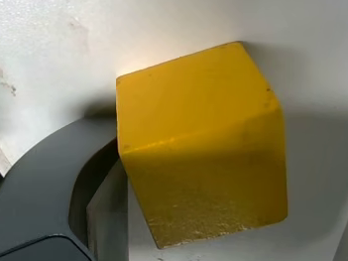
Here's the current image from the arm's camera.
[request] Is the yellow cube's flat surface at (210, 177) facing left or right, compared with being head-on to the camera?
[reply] Right
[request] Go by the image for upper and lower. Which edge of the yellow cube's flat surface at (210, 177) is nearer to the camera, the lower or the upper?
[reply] Upper
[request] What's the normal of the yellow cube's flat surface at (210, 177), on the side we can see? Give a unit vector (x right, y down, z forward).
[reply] [0.14, 0.48, -0.86]
